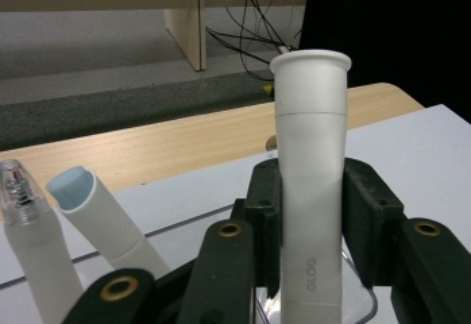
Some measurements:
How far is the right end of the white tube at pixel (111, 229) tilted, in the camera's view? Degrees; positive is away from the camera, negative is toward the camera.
26
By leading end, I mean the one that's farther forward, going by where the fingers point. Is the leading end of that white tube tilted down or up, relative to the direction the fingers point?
Down.
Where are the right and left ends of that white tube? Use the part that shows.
(161, 277) and (57, 176)
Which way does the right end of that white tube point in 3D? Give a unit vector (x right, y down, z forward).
[0.44, 0.77, 0.46]
